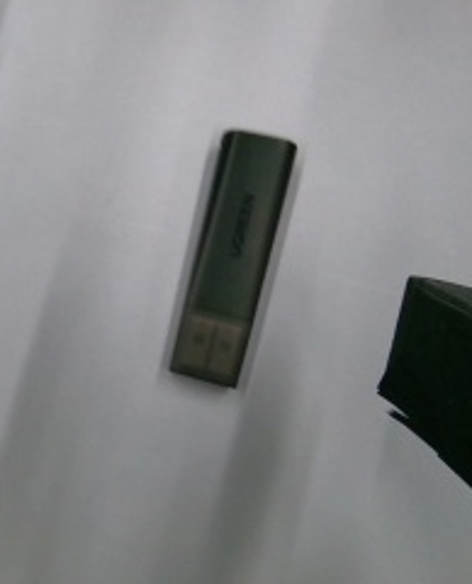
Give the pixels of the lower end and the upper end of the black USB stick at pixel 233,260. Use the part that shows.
204,380 and 263,134
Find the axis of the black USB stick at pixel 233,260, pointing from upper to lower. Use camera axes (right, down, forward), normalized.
[-0.22, 0.96, -0.14]
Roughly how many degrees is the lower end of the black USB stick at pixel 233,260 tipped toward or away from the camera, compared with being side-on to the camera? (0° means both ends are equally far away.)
12° toward the camera.
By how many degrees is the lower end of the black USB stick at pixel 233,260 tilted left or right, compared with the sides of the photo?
13° left.
